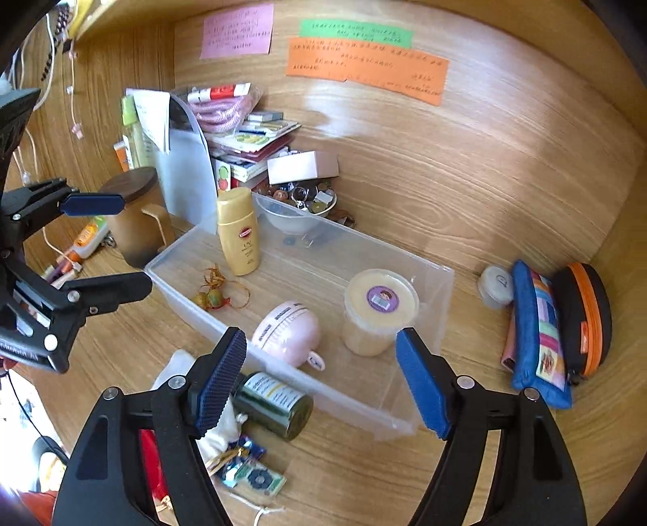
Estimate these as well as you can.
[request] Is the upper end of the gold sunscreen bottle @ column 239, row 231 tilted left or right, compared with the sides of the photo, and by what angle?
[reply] Left by 8 degrees
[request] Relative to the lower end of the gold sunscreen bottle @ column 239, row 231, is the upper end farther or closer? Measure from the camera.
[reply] Closer
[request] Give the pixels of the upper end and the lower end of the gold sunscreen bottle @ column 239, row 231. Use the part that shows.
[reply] column 234, row 188 and column 246, row 274
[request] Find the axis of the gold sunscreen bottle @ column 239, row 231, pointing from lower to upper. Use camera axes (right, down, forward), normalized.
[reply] x=0.09, y=-0.74, z=-0.66
